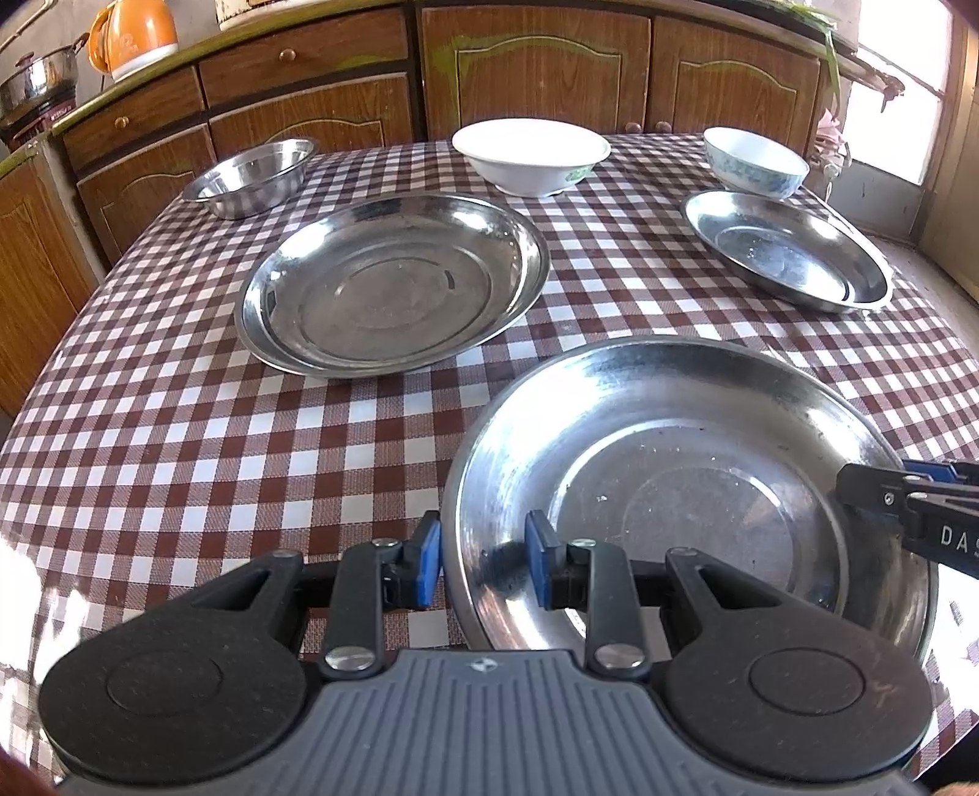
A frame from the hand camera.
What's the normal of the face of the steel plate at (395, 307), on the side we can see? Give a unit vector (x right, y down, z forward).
[-0.03, -0.64, -0.77]

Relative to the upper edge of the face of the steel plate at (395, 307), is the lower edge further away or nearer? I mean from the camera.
nearer

